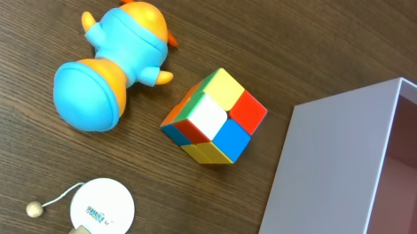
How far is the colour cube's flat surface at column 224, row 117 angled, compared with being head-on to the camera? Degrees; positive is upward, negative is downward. 11
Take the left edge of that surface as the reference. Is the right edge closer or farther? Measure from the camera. farther
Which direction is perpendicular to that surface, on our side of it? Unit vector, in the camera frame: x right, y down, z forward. (0.50, -0.17, -0.85)
